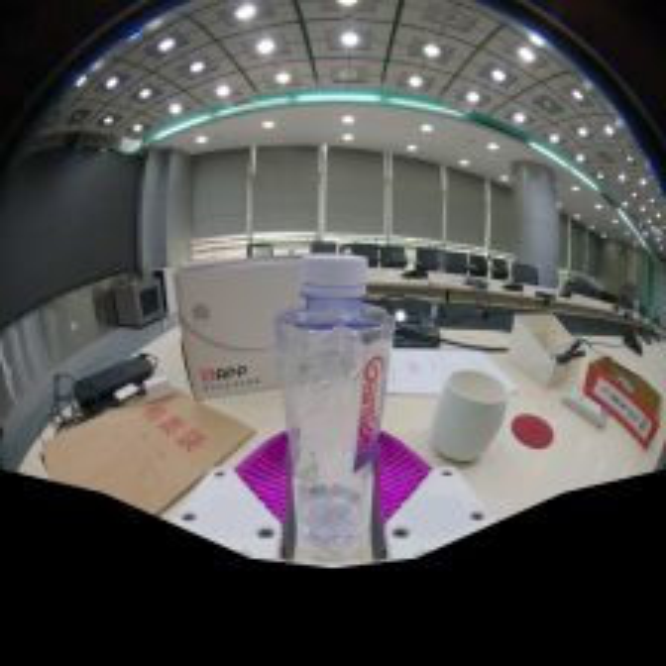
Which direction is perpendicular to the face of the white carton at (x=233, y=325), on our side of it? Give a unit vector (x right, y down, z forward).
[0.41, 0.34, -0.84]

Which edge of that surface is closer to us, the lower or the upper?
The upper edge.

